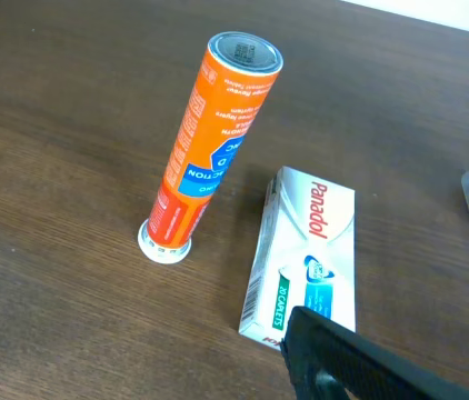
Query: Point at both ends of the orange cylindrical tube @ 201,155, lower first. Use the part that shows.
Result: 154,259 and 255,36
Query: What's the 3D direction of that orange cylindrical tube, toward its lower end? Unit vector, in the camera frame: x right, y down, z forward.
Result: (-0.36, 0.58, 0.73)
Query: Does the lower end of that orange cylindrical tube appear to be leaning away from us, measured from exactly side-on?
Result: Yes.
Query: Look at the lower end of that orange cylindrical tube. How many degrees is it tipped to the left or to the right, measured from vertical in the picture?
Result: Left by 24°.
